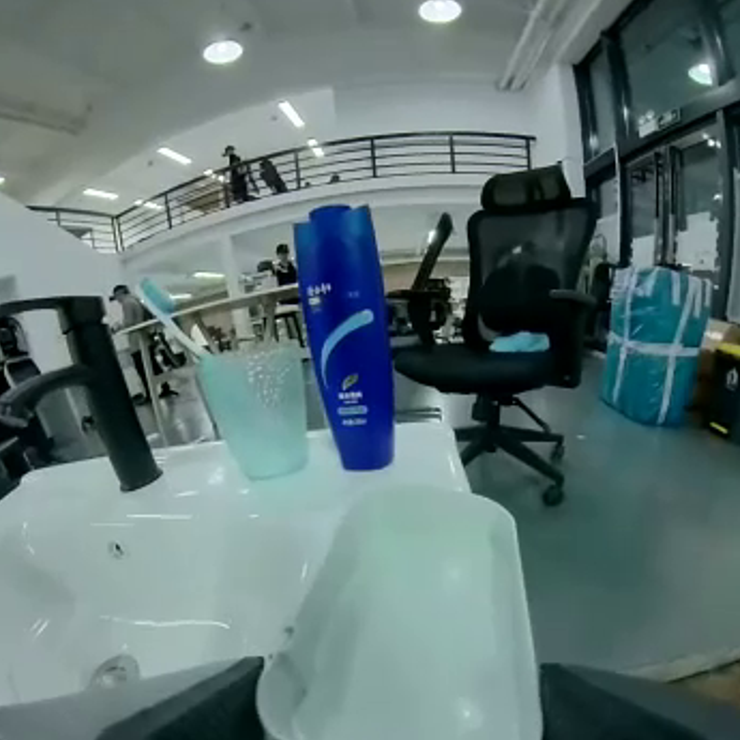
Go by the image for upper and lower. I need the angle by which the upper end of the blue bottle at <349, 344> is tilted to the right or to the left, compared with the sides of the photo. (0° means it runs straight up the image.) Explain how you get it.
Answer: Ends: upper <328, 206>; lower <371, 469>
Result: To the left by 9°
